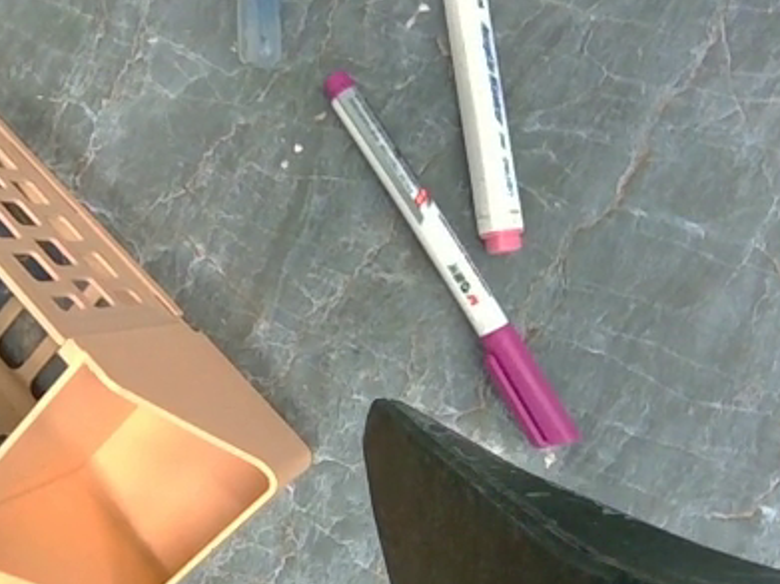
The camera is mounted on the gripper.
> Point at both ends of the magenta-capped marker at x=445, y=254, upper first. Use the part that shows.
x=332, y=74 and x=563, y=446
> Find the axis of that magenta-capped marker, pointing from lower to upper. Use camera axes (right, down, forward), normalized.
[-0.50, -0.86, 0.07]
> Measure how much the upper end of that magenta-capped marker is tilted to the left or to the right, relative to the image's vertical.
32° to the left
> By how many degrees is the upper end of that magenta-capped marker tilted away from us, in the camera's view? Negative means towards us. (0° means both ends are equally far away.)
4
